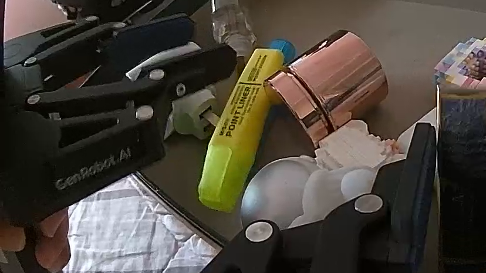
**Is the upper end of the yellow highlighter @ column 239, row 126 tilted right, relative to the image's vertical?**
yep

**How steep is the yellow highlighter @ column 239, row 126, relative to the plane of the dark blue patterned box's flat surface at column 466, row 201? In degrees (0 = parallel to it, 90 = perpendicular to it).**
40°

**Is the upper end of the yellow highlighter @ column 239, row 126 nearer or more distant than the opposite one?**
more distant

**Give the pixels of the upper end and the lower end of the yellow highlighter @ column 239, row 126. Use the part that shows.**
column 270, row 44 and column 216, row 211

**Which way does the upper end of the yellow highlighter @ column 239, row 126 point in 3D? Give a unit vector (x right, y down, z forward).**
[0.30, -0.83, 0.47]

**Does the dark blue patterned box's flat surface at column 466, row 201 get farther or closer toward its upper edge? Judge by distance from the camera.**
closer

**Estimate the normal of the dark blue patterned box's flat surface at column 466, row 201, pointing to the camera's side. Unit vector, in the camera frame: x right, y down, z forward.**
[-0.53, 0.11, -0.84]

